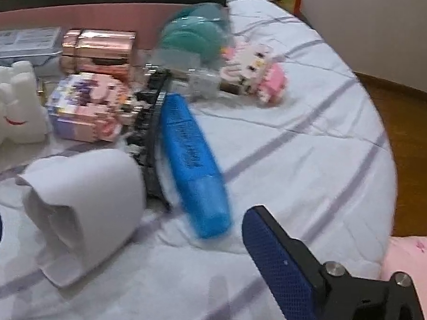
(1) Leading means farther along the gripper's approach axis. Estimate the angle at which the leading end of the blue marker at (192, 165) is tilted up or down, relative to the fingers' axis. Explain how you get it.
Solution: Ends: upper (166, 95); lower (216, 236)
Axis, lower to upper (right, down, forward): (-0.33, -0.76, 0.57)
Fingers: (-0.30, -0.36, 0.88)
Result: 28° up
